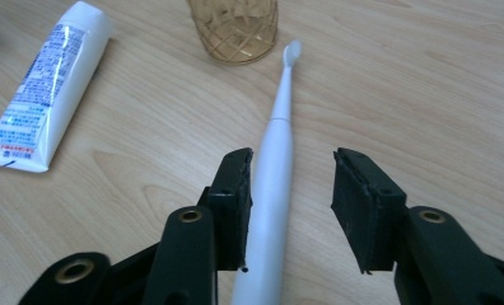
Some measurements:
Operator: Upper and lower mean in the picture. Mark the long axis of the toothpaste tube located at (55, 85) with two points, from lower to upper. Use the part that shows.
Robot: (14, 168) and (94, 6)
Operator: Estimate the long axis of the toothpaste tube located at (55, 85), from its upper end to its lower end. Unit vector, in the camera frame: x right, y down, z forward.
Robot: (-0.20, 0.94, -0.29)
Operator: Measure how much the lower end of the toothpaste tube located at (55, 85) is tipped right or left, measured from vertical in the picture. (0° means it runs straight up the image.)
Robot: left by 26°
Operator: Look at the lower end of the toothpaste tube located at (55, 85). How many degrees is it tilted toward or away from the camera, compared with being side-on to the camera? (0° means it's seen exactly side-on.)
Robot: toward by 19°
